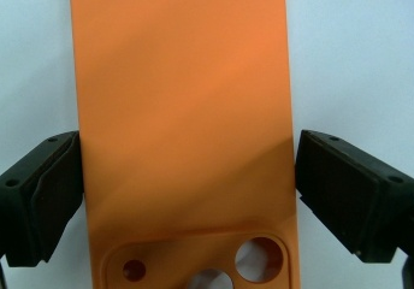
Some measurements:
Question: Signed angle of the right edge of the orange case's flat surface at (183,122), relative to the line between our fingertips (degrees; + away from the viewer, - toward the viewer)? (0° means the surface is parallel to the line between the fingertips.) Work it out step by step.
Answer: Normal (right, down, forward): (0.16, 0.06, -0.99)
Line between the fingertips: (0.99, 0.00, 0.13)
Result: 2

